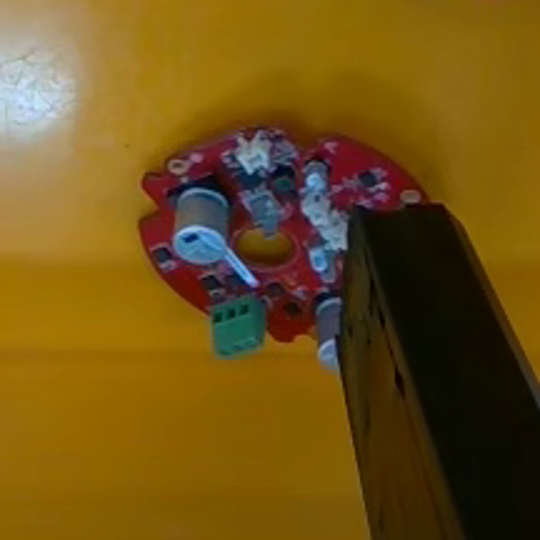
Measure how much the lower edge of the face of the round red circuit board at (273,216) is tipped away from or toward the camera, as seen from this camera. away by 50 degrees
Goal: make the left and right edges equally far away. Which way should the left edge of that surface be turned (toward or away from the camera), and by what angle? turn it away from the camera by 5 degrees
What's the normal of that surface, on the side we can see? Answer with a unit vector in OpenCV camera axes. x=0.05, y=0.80, z=-0.60
